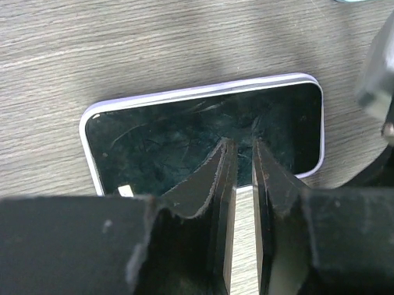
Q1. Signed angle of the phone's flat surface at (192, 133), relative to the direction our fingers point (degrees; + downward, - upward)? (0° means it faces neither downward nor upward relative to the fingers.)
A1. -36

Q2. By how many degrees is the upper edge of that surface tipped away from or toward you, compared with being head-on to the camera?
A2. toward me by 18 degrees

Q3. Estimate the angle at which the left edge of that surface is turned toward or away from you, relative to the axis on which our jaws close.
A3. toward me by 14 degrees

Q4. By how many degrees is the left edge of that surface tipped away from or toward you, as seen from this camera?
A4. toward me by 5 degrees

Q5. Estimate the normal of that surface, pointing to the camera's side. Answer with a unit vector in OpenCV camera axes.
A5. x=0.09, y=0.36, z=-0.93

